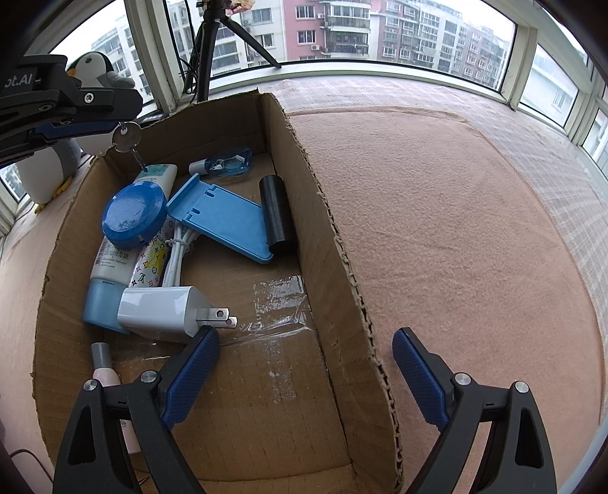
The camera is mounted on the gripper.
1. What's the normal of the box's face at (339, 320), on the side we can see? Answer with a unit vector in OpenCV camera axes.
(-0.97, 0.13, -0.22)
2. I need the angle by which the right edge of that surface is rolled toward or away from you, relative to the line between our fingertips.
75° toward
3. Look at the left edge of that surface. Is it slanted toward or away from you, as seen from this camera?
away
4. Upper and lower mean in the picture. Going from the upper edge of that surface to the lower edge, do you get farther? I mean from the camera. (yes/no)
yes
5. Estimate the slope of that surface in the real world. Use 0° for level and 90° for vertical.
81°
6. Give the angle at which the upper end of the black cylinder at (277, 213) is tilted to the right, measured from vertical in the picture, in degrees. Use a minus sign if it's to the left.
-10
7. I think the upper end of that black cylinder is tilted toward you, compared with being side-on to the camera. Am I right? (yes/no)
no
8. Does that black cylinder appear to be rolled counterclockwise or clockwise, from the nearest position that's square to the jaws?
CCW
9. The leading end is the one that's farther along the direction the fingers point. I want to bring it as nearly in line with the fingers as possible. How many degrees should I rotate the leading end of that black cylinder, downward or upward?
turn it 55° down
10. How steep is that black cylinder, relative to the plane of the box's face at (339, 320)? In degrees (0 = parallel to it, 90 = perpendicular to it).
0°
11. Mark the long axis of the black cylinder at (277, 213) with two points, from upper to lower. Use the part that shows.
(270, 174) and (284, 251)
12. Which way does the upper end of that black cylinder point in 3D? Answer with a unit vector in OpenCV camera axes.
(-0.21, -0.89, 0.41)
